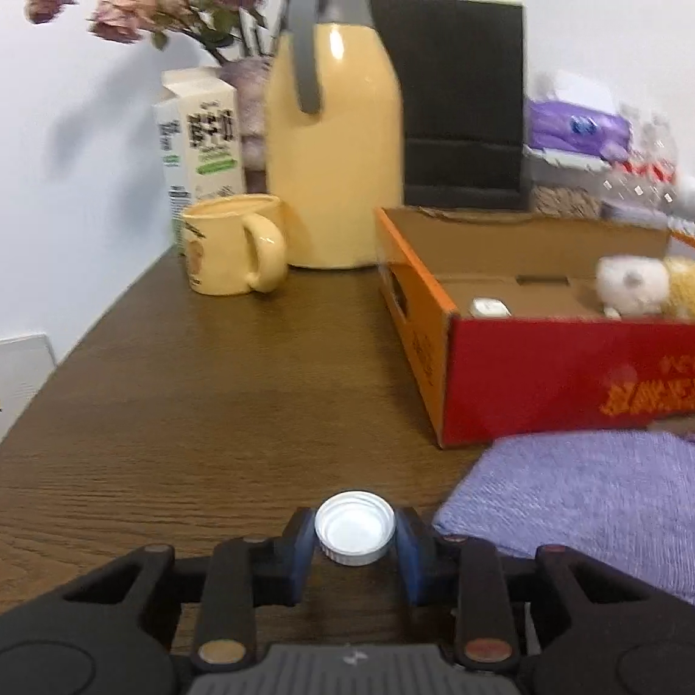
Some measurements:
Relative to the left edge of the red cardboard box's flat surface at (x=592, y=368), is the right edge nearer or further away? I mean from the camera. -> further away
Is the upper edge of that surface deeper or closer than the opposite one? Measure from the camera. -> closer
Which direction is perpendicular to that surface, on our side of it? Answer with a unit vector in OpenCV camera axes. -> (0.07, 0.53, -0.85)
